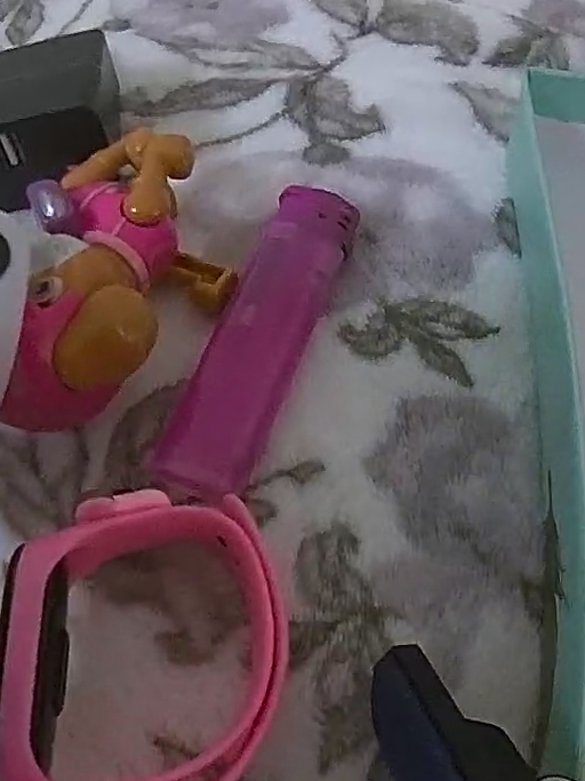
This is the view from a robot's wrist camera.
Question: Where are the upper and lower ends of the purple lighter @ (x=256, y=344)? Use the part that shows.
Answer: (x=326, y=190) and (x=185, y=498)

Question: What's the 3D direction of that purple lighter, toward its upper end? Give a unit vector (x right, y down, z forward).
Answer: (0.36, -0.83, 0.42)

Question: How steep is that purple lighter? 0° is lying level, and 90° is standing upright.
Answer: 2°.

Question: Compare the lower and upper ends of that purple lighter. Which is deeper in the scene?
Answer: Upper.

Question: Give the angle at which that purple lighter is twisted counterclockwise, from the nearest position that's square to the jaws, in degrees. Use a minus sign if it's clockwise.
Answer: -28

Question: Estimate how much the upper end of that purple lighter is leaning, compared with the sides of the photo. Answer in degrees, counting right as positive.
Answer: 25

